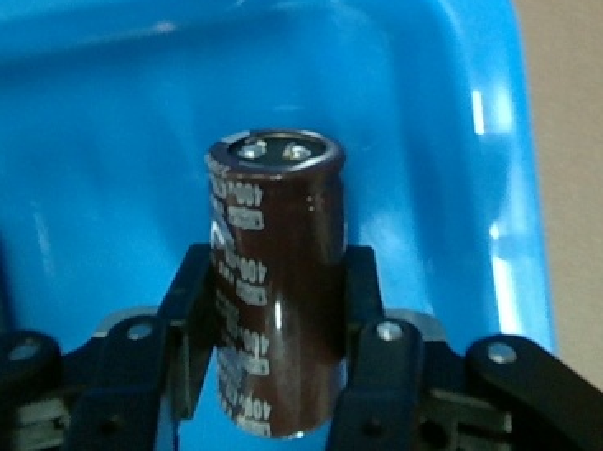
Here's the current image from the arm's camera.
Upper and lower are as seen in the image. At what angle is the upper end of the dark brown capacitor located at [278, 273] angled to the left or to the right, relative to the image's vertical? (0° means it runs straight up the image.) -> 0°.
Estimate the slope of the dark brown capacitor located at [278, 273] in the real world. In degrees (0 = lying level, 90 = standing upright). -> 1°.
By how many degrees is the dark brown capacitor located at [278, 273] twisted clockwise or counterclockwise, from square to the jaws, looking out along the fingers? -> CW by 2°.
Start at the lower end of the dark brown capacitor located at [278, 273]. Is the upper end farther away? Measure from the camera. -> Nope.
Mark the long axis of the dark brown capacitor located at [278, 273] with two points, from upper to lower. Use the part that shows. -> [277, 130] and [279, 437]
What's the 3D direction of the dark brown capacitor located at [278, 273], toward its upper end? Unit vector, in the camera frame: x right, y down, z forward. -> [0.00, -0.92, -0.39]
